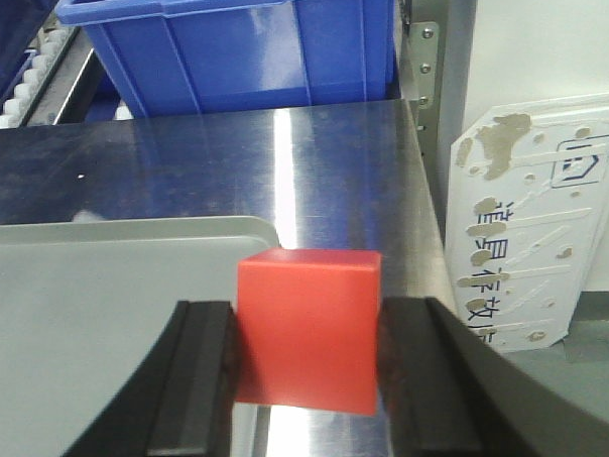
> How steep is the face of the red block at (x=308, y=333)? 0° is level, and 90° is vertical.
53 degrees
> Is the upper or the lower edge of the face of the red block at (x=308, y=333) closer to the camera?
Upper
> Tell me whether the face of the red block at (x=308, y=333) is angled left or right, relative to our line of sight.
Left
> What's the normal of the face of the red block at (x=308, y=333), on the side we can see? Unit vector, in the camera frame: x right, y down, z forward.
[-0.15, 0.13, -0.98]
